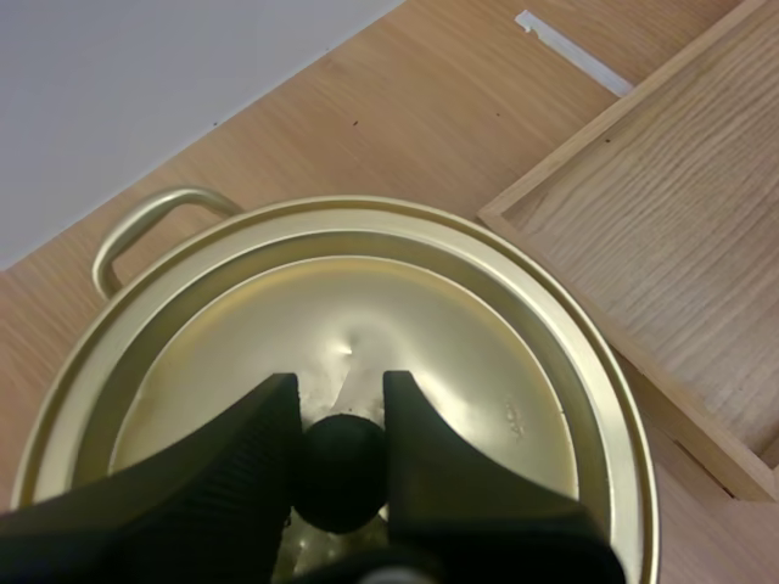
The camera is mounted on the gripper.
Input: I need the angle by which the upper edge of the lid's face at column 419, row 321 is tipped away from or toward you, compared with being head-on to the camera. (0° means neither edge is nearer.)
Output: away from me by 14°
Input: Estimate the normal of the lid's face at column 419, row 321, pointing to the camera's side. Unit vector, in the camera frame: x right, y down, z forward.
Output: [-0.03, -0.30, -0.95]
